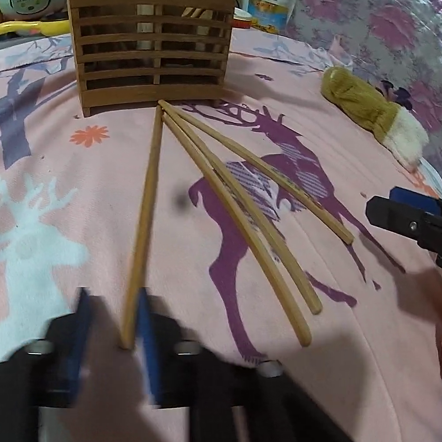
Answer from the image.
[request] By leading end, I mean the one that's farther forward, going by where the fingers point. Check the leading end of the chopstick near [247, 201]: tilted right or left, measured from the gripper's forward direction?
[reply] Left
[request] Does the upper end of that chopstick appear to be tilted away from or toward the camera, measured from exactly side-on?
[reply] Away from the camera
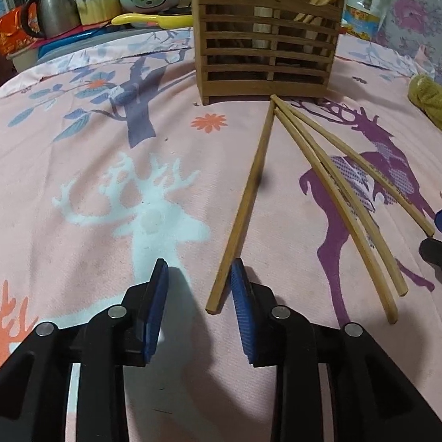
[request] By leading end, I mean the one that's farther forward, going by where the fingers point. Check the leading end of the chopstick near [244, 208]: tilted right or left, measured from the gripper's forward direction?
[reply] Right
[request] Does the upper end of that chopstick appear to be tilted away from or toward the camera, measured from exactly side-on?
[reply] Away from the camera
